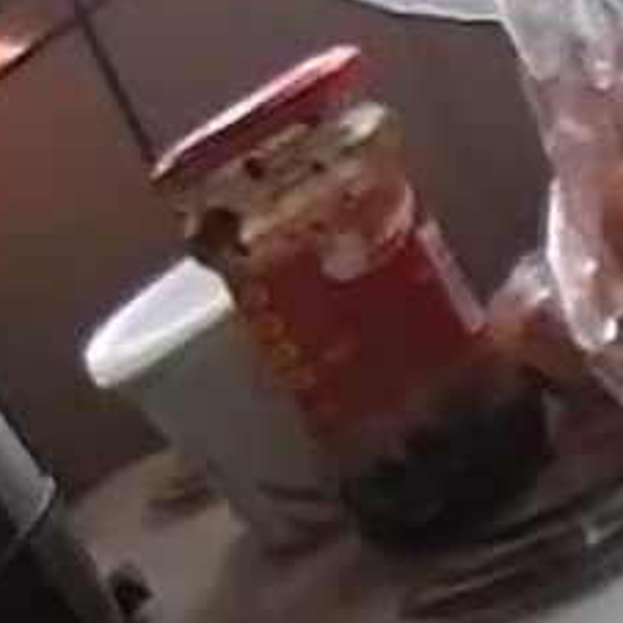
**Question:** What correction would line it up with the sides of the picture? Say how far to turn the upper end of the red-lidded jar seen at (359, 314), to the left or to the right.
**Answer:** Turn it 27 deg right.

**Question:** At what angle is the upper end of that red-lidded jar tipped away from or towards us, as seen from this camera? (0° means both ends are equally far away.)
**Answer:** 13 deg towards.

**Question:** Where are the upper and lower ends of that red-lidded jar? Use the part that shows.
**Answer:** (251, 95) and (476, 533)

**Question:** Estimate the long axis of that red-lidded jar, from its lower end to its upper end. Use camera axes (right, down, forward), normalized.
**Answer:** x=-0.49, y=-0.85, z=-0.20

